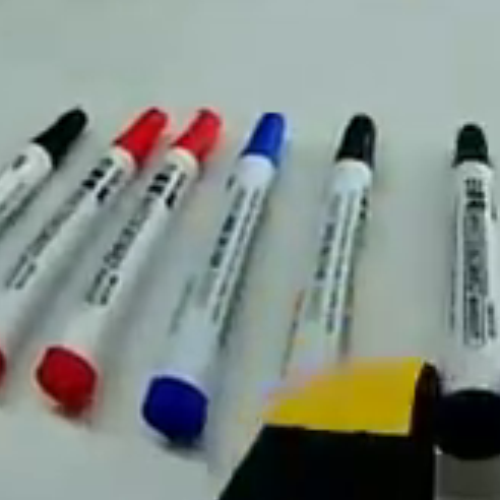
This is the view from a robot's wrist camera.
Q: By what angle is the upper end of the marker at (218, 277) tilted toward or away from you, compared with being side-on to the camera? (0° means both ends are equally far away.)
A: 47 degrees away.
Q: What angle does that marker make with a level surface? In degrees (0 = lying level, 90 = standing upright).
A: 0 degrees.
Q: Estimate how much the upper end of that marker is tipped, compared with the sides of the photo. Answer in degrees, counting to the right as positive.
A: 19
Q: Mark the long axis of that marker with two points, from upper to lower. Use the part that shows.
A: (278, 114) and (165, 440)
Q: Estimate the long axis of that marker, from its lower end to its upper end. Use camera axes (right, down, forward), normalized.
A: [0.22, -0.66, 0.72]
